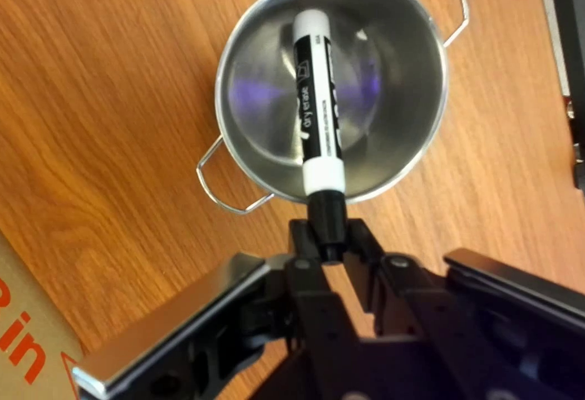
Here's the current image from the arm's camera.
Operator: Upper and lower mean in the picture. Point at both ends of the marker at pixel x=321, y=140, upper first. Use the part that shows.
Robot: x=309, y=9 and x=331, y=261
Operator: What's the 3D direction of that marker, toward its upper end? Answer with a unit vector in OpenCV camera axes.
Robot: (-0.06, -0.96, 0.28)
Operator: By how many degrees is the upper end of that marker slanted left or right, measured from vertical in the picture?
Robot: Left by 5°
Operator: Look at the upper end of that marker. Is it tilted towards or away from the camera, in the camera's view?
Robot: Away from the camera
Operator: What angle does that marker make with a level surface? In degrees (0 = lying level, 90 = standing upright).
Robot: 34°
